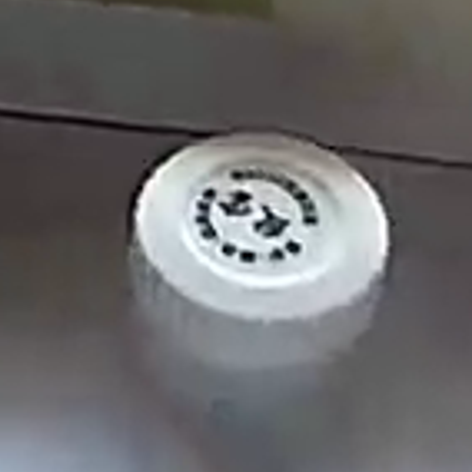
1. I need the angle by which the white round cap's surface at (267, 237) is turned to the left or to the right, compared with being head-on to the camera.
right by 6°
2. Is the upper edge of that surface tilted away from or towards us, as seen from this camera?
away
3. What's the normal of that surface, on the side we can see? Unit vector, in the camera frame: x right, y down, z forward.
[0.07, -0.65, -0.76]
